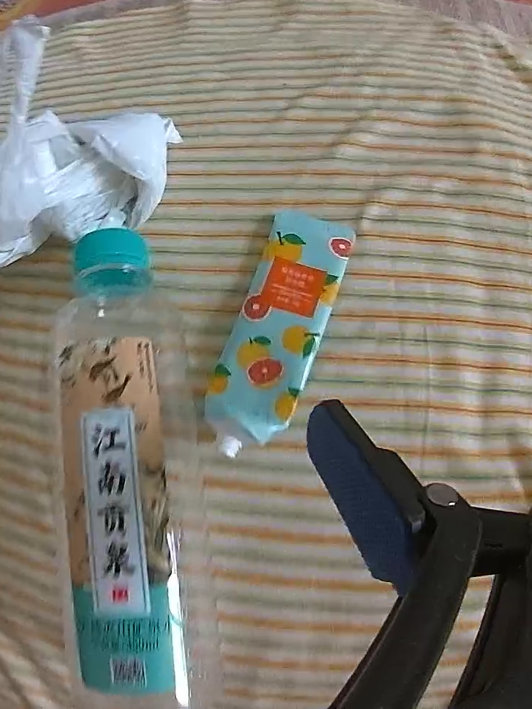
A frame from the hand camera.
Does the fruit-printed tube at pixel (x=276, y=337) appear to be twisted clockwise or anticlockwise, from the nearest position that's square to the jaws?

clockwise

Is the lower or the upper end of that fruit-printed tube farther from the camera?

upper

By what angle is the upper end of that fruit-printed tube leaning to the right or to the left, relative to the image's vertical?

21 degrees right

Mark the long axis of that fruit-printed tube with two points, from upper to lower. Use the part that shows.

(x=318, y=217) and (x=226, y=454)

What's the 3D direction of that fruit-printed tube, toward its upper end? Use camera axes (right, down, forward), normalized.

(0.36, -0.90, 0.26)

